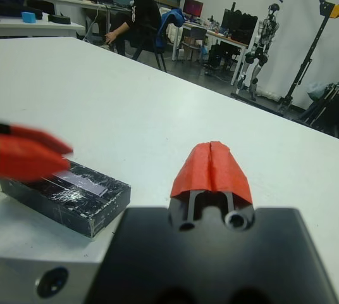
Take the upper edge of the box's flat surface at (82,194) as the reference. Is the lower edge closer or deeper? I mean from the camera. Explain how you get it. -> Normal (right, down, forward): [0.13, -0.78, -0.61]
Result: Closer.
